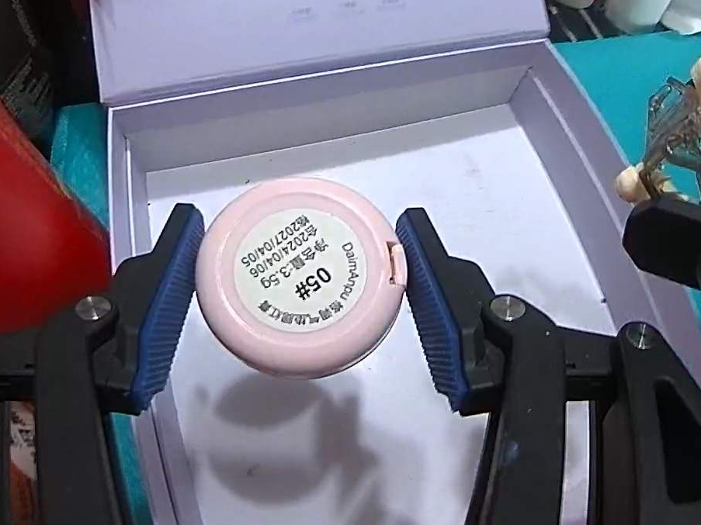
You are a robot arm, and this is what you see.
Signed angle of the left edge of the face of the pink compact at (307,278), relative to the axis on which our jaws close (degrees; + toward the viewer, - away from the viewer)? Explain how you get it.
Normal (right, down, forward): x=0.07, y=-0.30, z=-0.95
Line between the fingertips: x=0.99, y=-0.02, z=0.13
Result: -2
